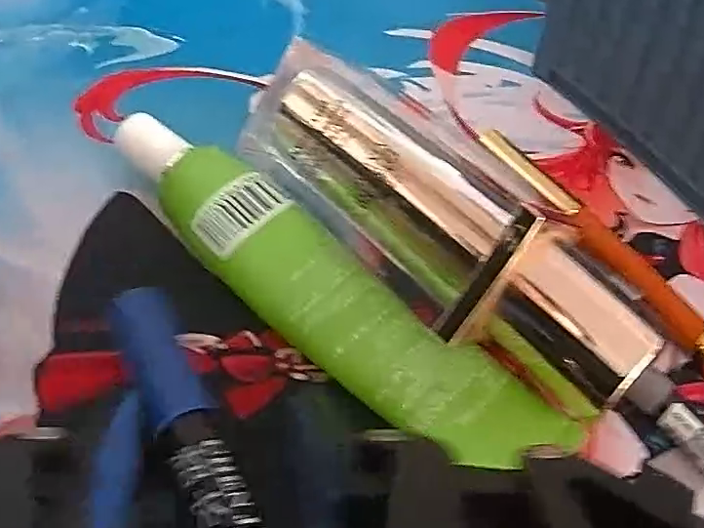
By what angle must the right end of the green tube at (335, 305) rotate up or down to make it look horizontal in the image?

turn it 40 degrees up

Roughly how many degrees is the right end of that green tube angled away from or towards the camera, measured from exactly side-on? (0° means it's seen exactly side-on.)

19 degrees towards the camera

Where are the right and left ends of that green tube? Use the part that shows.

(547, 483) and (119, 127)

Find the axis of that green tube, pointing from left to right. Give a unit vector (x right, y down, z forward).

(0.75, 0.59, -0.30)

